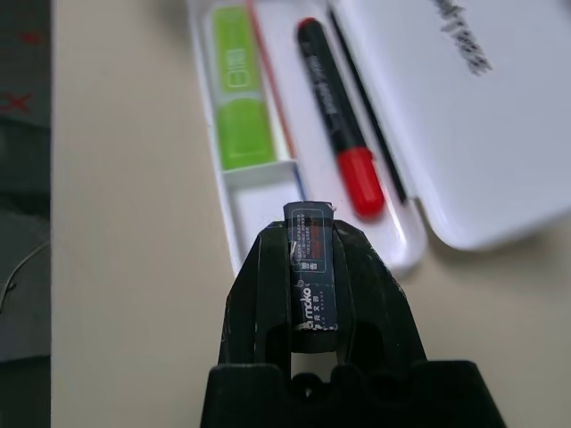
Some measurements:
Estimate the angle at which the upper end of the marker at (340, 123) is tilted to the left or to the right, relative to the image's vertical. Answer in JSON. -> {"direction": "left", "degrees": 20}
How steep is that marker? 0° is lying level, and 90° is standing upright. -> 1°
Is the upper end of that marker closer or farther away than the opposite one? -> farther away
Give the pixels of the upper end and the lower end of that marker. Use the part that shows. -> (303, 20) and (373, 217)
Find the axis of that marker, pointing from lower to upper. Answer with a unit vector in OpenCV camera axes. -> x=-0.23, y=-0.91, z=0.36
